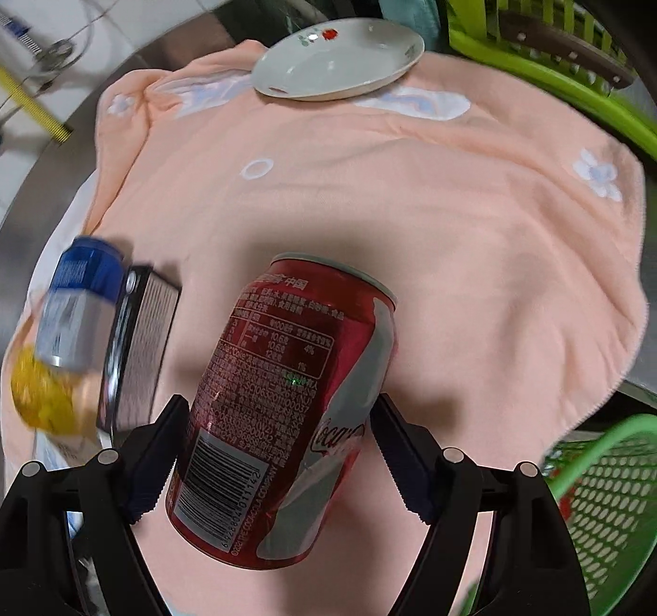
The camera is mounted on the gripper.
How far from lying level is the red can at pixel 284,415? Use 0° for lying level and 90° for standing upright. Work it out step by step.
Ends: upper 337,263; lower 224,562
Axis, lower to upper (right, down, forward): x=0.30, y=-0.91, z=0.29
Up: x=-0.25, y=-0.30, z=-0.92
Result: 4°.
